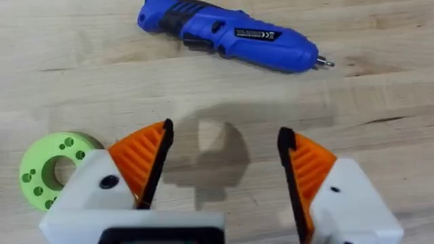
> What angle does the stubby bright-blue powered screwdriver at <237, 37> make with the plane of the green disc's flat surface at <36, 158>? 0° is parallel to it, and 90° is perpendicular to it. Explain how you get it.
Ends: right <334, 64>; left <139, 10>
Axis, left to right (right, down, forward): x=0.96, y=0.28, z=-0.03
Other normal: x=0.00, y=-0.07, z=-1.00
Result: 1 deg
